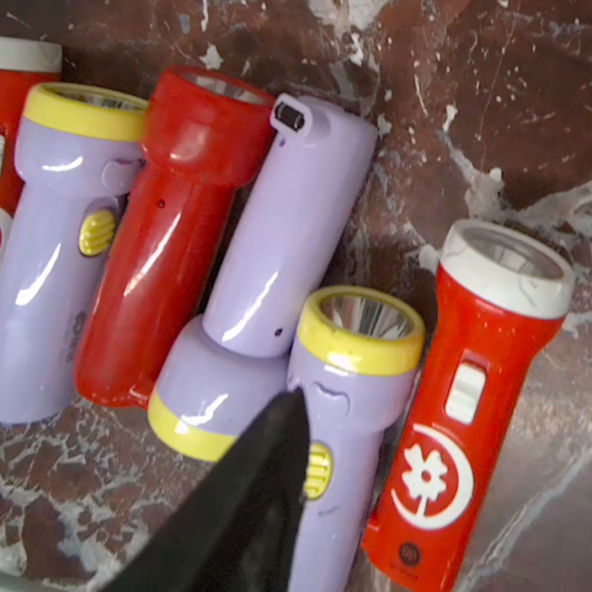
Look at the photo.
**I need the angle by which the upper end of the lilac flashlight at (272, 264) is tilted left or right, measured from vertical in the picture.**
25 deg right.

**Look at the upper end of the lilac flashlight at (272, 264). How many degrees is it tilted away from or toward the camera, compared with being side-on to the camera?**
19 deg toward the camera.

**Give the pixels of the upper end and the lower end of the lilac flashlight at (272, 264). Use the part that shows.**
(345, 110) and (181, 453)

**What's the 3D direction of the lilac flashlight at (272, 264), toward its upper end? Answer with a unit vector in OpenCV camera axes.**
[0.40, -0.86, -0.32]

